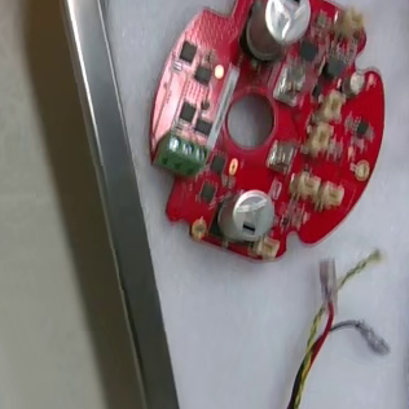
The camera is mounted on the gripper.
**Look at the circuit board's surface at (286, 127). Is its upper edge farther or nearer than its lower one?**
Farther

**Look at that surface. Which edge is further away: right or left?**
Right

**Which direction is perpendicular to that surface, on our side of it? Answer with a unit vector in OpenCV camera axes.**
[0.34, -0.10, -0.94]

